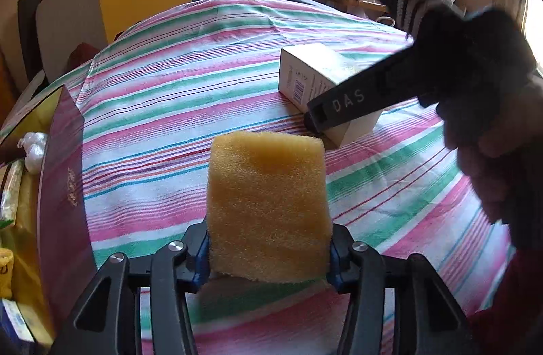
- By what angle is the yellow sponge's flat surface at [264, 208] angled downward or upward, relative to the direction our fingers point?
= Up by 29°.
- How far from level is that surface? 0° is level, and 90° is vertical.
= 27°.
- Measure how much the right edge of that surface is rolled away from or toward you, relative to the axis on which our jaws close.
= Toward by 3°.
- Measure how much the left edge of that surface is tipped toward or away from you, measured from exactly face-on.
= Away by 3°.
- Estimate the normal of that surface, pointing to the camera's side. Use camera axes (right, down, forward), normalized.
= [-0.02, -0.10, -0.99]
